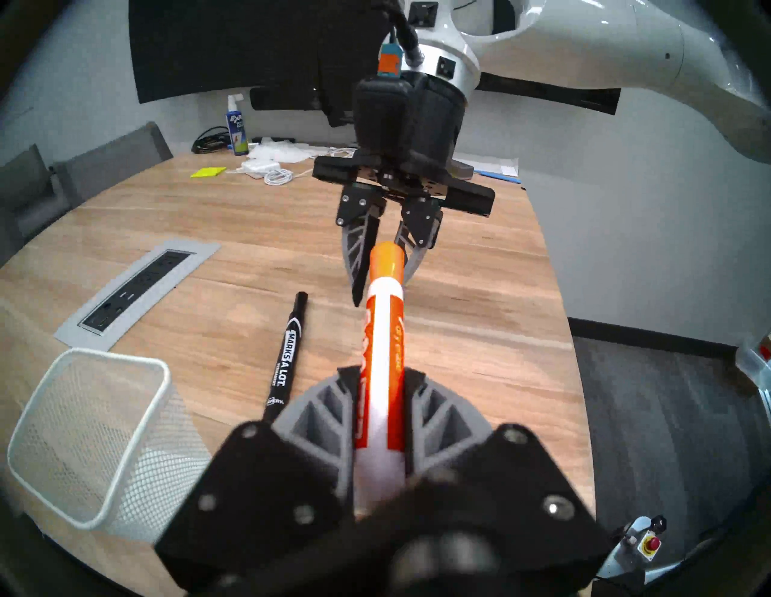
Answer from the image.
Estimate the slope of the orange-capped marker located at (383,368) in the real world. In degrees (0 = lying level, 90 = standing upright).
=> 8°
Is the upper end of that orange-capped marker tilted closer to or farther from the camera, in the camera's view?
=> farther
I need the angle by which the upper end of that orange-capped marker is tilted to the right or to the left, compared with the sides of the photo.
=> 2° right
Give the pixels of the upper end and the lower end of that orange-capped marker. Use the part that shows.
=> (387,241) and (378,511)
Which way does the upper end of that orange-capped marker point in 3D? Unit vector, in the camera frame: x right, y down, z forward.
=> (0.03, -0.74, 0.67)
